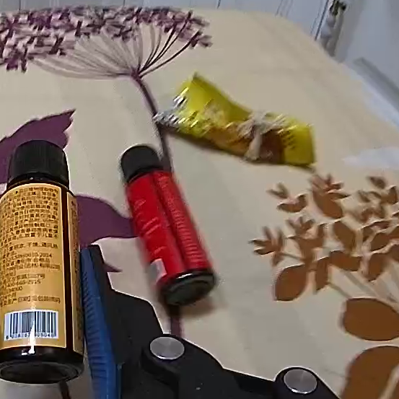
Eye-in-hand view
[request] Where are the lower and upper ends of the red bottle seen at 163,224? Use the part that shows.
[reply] 190,302 and 133,146
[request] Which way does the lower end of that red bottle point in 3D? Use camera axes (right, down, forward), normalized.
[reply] [0.35, 0.73, -0.59]
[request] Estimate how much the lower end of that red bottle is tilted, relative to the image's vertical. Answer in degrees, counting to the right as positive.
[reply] 20
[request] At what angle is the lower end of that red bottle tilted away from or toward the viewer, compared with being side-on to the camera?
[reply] toward the viewer by 36°
